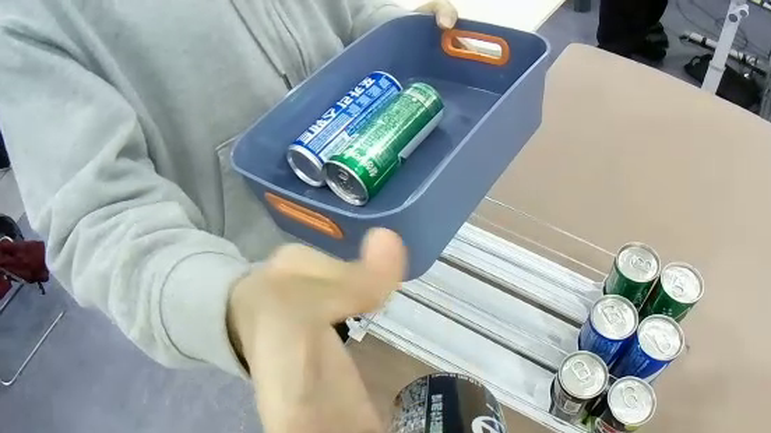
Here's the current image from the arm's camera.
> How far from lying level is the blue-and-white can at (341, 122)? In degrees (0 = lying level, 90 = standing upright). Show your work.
Ends: right (392, 75); left (292, 171)
Axis, left to right (right, down, forward): [0.58, -0.70, 0.41]
Up: [-0.17, -0.59, -0.79]
Result: 0 deg
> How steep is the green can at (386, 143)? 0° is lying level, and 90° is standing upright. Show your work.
Ends: upper (437, 92); lower (337, 195)
Axis, lower to upper (right, down, forward): [0.59, -0.70, 0.39]
Up: [-0.17, -0.59, -0.79]
Result: 0 deg
